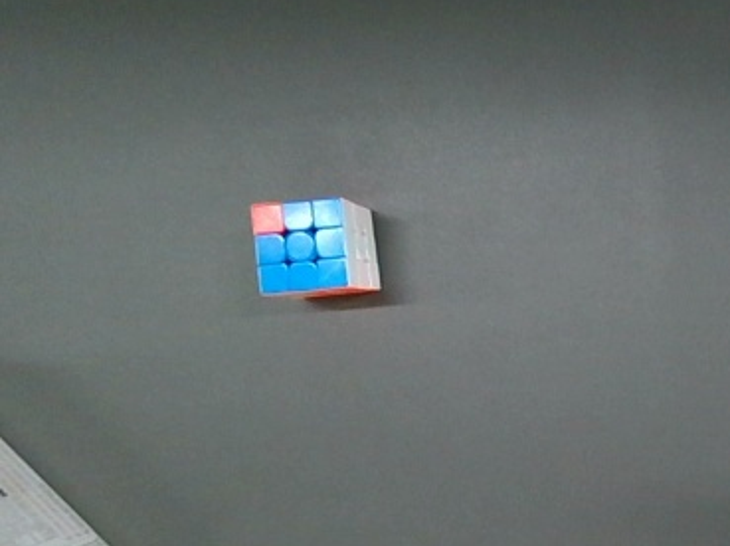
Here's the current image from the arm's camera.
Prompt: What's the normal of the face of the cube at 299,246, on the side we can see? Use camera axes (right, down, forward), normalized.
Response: [-0.33, -0.06, -0.94]

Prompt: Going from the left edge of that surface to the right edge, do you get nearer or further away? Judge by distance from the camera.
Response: nearer

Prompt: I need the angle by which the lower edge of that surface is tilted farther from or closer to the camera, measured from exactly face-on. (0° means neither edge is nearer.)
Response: closer by 5 deg

